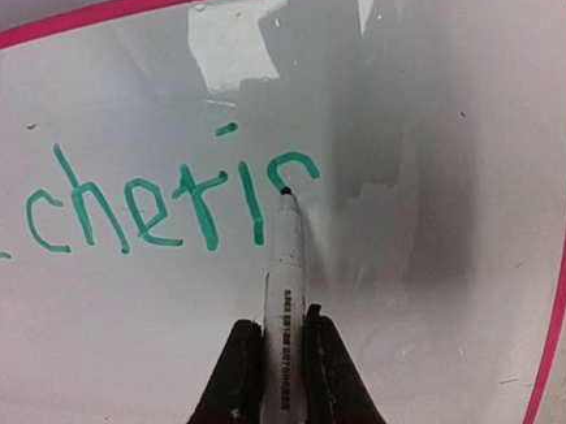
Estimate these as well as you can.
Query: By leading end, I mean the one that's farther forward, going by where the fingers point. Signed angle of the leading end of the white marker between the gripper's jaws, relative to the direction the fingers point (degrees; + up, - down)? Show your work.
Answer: Ends: upper (291, 188); lower (279, 423)
Axis, lower to upper (right, down, forward): (0.04, -0.51, 0.86)
Fingers: (-0.01, -0.63, 0.78)
Result: -8
